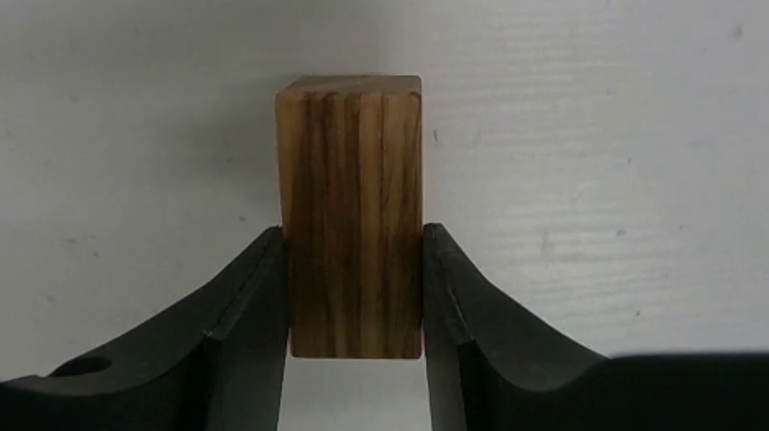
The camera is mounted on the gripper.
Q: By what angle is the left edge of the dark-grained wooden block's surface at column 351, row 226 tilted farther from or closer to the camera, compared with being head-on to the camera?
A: 3 deg farther from the camera.
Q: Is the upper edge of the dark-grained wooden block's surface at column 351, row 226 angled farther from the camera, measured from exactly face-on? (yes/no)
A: No.
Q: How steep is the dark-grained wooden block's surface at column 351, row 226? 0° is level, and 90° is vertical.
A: 7 deg.
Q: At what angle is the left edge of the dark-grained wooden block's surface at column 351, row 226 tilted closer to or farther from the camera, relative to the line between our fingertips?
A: 1 deg farther from the camera.
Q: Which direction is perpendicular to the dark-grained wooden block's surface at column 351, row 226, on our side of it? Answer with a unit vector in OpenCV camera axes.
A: (-0.01, 0.27, -0.96)
